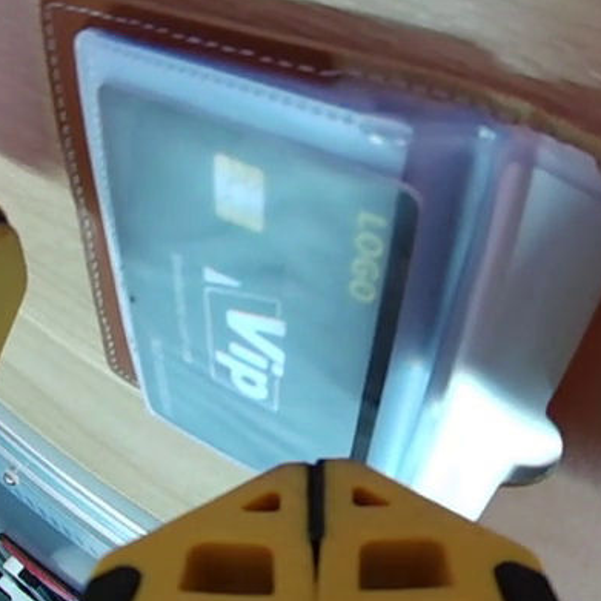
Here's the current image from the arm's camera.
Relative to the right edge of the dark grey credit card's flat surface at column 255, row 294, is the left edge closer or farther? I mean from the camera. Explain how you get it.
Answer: Normal (right, down, forward): (-0.50, 0.57, -0.65)
Result: Farther.
